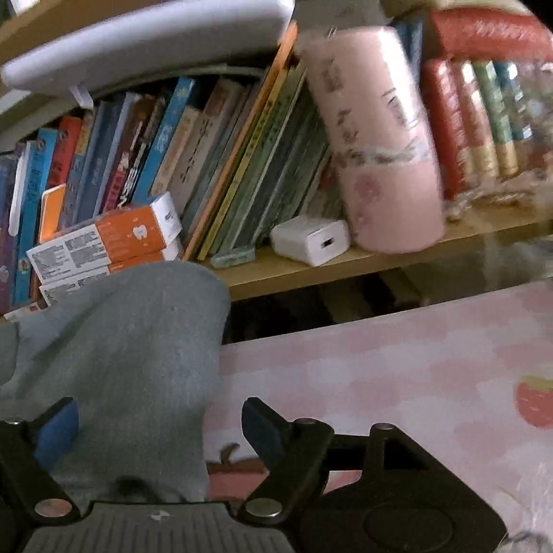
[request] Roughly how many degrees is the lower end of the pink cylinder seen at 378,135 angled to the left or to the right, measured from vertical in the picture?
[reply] to the right by 16 deg
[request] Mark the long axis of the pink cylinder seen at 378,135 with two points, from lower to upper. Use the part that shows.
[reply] 401,253 and 336,22
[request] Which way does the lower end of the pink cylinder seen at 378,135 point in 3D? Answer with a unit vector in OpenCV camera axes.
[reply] (0.23, 0.91, 0.36)
